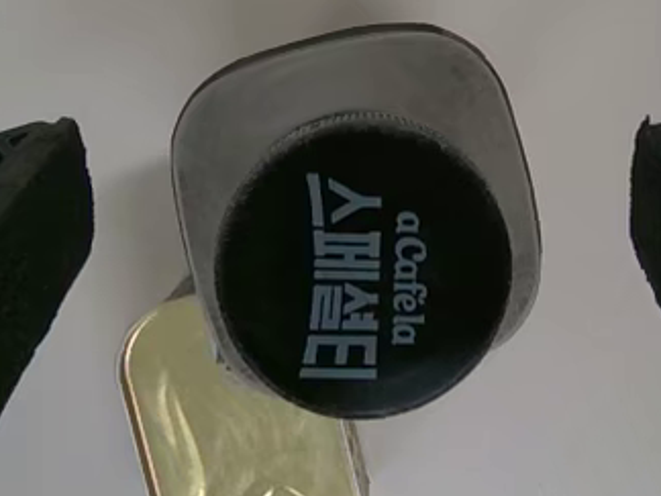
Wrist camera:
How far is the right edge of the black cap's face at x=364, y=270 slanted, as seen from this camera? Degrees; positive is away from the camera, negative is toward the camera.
0
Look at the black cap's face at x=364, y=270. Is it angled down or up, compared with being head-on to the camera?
Down
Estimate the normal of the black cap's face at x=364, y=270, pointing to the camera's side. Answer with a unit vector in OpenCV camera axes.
(-0.04, 0.21, -0.98)
